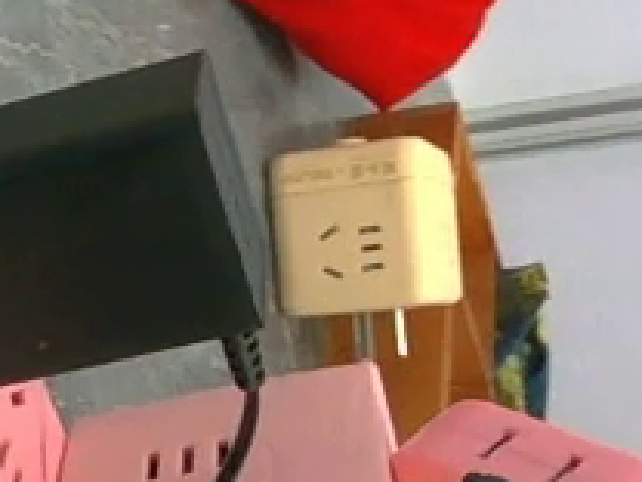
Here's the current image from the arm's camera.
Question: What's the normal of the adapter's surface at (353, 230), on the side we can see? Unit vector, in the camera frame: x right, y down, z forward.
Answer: x=-0.26, y=-0.03, z=-0.97

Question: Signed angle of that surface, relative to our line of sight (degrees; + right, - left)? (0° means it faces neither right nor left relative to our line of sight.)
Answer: -14

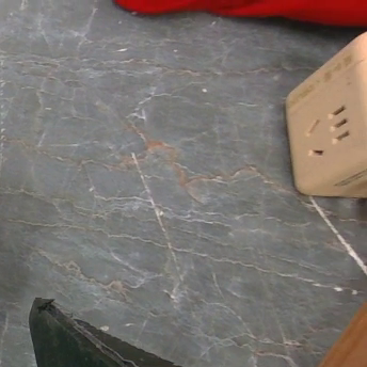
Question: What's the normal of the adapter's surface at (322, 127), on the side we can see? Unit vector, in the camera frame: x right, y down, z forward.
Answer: x=-0.91, y=-0.08, z=-0.41

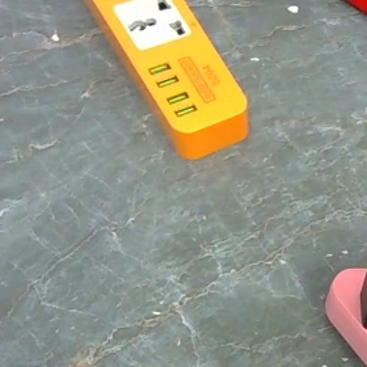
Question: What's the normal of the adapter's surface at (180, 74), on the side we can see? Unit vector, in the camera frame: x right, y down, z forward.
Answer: x=-0.10, y=-0.45, z=-0.89

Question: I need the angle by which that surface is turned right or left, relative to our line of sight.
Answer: Left by 6°

